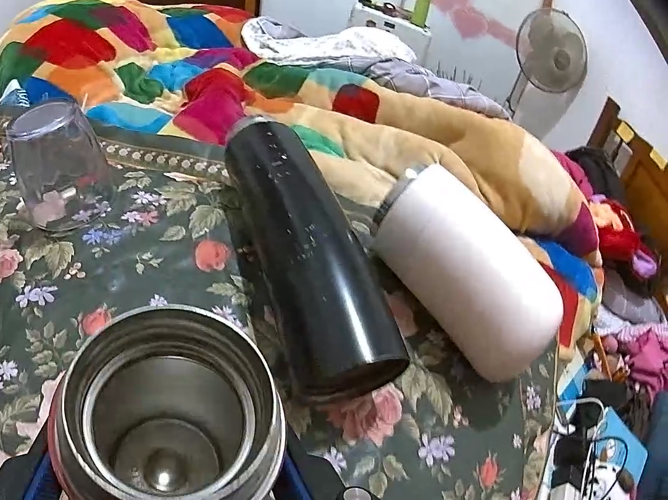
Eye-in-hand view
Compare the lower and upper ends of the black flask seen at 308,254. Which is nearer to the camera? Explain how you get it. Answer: Ends: lower 356,396; upper 244,118
Axis, upper to lower (right, down, forward): x=0.34, y=0.76, z=-0.56
Result: lower
